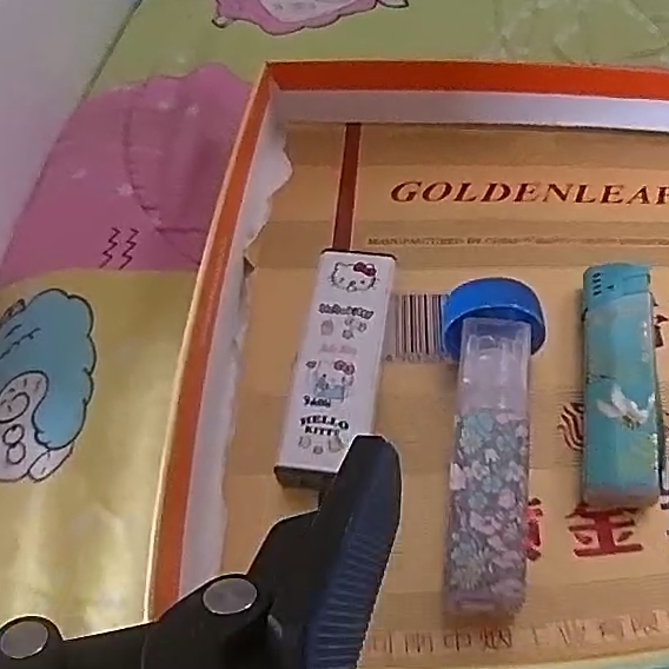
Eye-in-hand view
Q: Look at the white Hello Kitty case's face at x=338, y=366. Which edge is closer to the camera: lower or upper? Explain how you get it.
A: Normal (right, down, forward): x=-0.07, y=-0.57, z=-0.82
Result: Lower
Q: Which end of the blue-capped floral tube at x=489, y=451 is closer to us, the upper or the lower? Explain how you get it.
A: Ends: upper x=493, y=278; lower x=488, y=623
Axis, lower to upper (right, down, forward): x=0.15, y=-0.81, z=0.56
Result: Lower
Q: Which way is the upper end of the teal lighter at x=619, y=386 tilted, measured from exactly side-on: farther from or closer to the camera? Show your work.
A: Ends: upper x=615, y=263; lower x=622, y=510
Axis, lower to upper (right, down, forward): x=0.21, y=-0.80, z=0.56
Result: Farther
